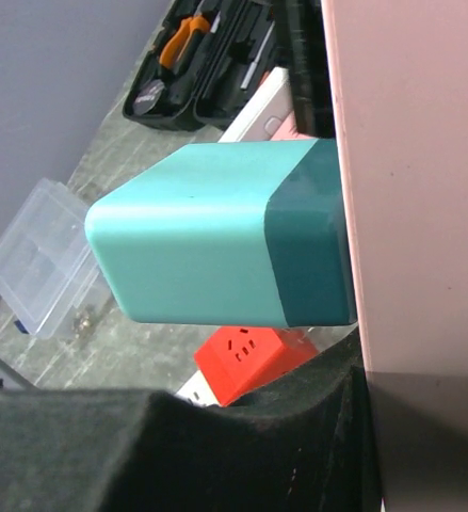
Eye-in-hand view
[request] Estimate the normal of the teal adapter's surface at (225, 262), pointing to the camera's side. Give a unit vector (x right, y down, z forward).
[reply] x=-0.39, y=0.49, z=-0.78
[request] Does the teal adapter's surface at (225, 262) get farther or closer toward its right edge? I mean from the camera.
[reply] closer
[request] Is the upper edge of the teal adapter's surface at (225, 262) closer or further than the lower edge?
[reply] closer
